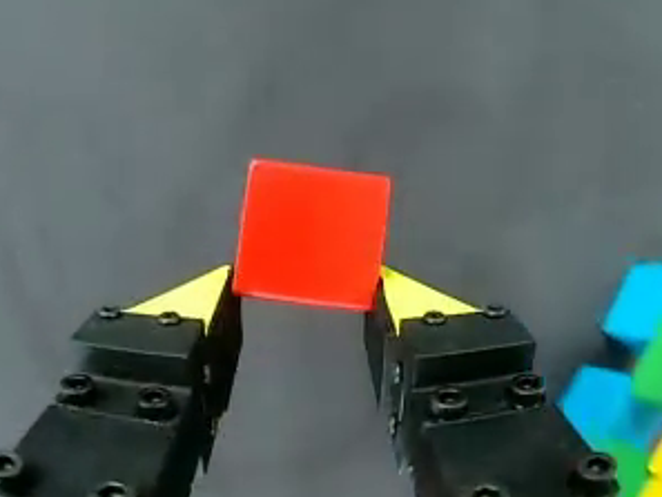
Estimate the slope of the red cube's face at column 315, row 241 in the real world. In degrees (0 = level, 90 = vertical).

4°

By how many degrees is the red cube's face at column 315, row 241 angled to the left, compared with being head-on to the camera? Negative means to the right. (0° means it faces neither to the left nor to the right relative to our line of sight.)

-4

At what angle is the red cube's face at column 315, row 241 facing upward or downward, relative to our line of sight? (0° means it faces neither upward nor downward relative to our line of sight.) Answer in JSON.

{"direction": "down", "degrees": 2}

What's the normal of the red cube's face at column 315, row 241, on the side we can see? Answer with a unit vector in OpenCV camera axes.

(0.11, 0.05, -0.99)

